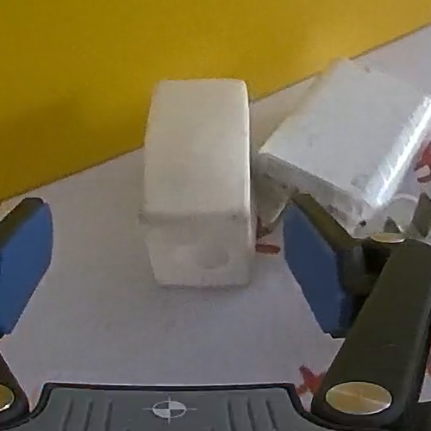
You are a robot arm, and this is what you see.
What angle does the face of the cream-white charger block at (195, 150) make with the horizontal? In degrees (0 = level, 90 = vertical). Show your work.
Normal (right, down, forward): (-0.02, -0.53, -0.85)
Up: (-0.06, -0.54, -0.84)
Result: 2°.
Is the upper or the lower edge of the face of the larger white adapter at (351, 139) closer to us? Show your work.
Normal (right, down, forward): (-0.04, -0.53, -0.85)
Result: Lower.
